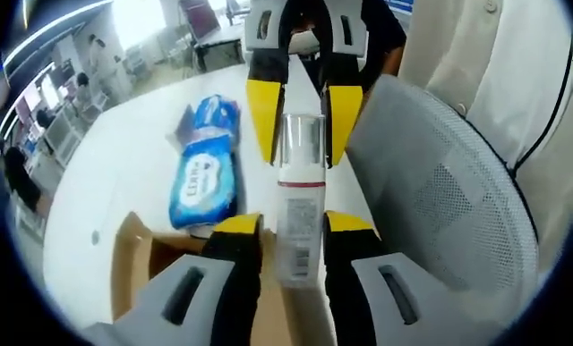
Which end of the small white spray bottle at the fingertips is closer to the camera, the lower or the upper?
upper
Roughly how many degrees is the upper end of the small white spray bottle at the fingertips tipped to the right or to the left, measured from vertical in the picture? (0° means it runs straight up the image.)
right by 3 degrees
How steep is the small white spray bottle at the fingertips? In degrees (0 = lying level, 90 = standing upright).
41 degrees
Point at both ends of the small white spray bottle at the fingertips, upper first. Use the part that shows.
(x=304, y=115) and (x=295, y=287)
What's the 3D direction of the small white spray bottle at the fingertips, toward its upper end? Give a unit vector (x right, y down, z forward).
[0.04, -0.99, -0.12]
